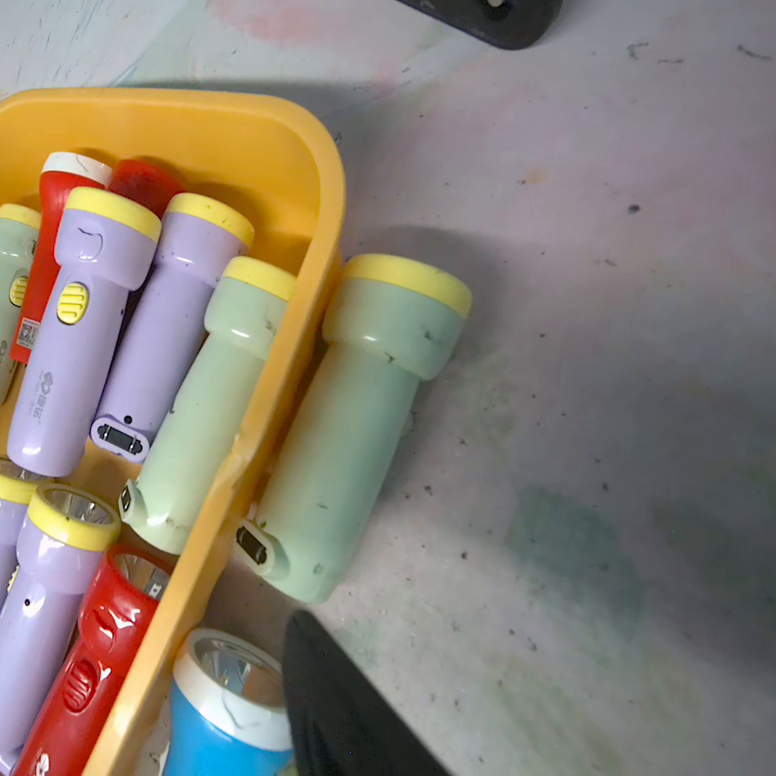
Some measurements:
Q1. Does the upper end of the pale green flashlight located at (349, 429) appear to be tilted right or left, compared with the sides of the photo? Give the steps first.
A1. Ends: upper (421, 262); lower (280, 591)
Result: Right.

